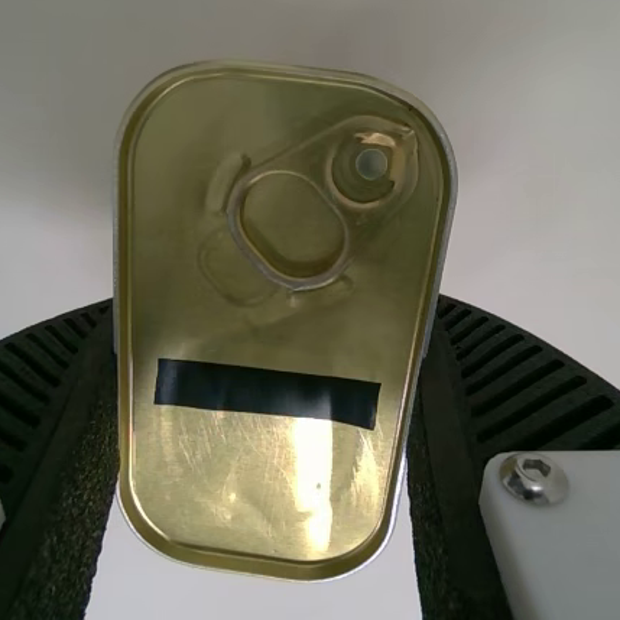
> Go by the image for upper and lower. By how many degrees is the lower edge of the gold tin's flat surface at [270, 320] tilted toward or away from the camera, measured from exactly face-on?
15 degrees away from the camera.
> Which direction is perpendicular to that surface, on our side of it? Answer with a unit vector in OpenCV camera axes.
x=-0.03, y=0.24, z=-0.97
